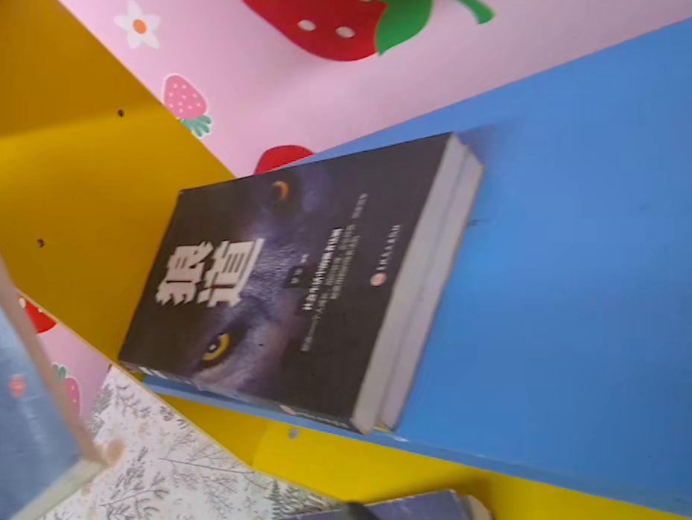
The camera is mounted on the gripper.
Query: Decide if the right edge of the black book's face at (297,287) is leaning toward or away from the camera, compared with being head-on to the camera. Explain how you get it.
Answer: Normal (right, down, forward): x=-0.54, y=-0.53, z=-0.65
Result: toward
